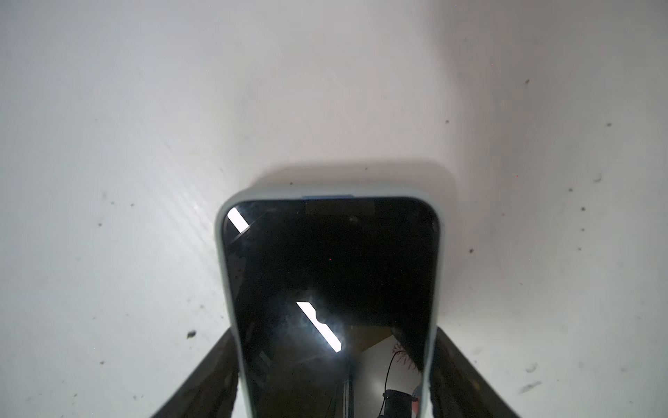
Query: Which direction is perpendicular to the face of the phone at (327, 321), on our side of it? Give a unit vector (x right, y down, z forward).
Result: x=0.01, y=0.24, z=-0.97
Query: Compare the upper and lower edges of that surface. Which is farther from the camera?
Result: The lower edge
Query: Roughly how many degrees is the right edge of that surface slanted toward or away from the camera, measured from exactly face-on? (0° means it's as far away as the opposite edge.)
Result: 1° toward the camera
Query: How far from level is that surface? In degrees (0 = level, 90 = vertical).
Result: 3°
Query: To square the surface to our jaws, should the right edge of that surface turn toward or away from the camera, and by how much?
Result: Turn it 1° away from the camera
